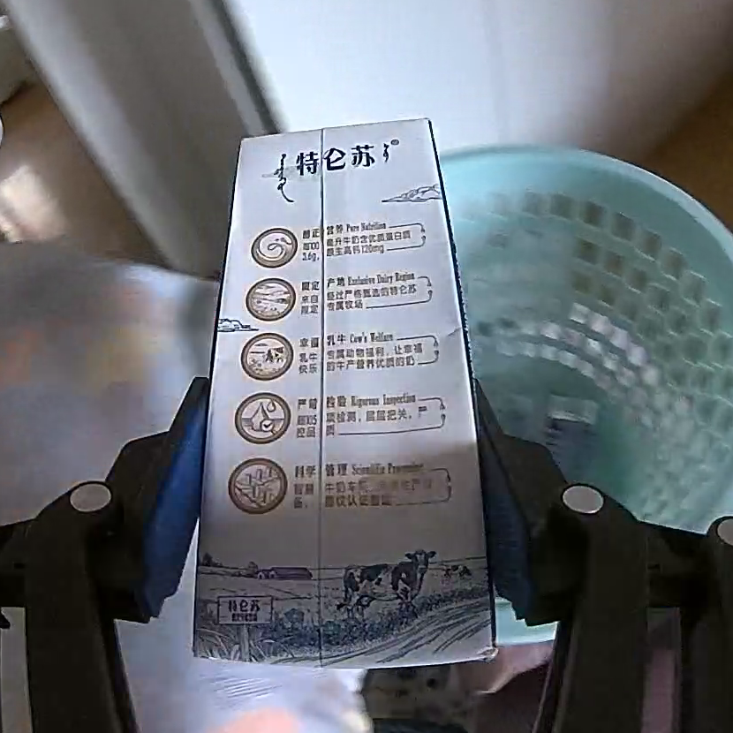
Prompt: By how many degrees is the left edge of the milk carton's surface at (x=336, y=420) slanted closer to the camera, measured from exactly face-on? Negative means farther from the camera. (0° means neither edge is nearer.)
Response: -6

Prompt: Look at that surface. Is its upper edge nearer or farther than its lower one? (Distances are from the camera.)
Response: farther

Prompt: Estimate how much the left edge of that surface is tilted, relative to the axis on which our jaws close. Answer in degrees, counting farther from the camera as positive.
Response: 5

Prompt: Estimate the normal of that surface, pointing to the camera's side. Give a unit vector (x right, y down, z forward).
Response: [-0.04, -0.40, -0.91]

